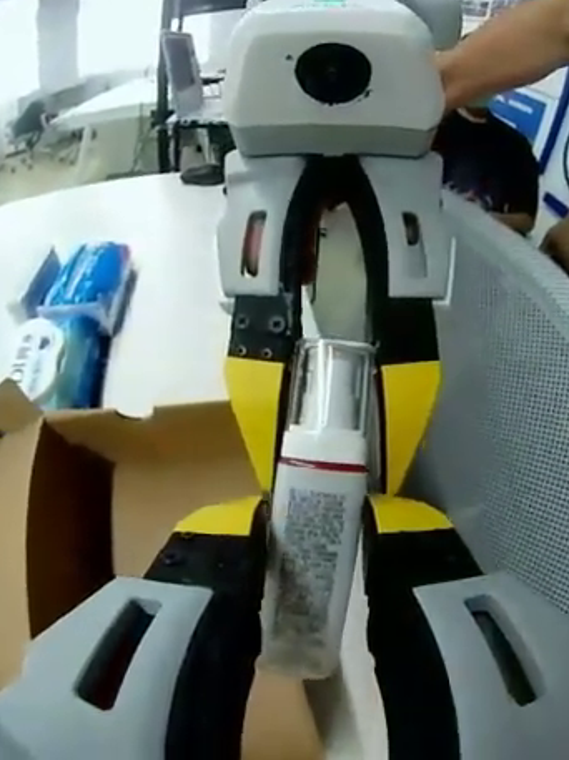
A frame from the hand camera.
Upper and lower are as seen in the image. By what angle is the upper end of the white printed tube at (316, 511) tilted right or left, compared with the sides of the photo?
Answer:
Right by 6 deg.
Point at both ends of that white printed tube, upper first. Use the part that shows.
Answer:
(333, 340) and (295, 677)
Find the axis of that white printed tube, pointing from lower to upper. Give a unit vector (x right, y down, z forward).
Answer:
(0.12, -0.97, 0.22)
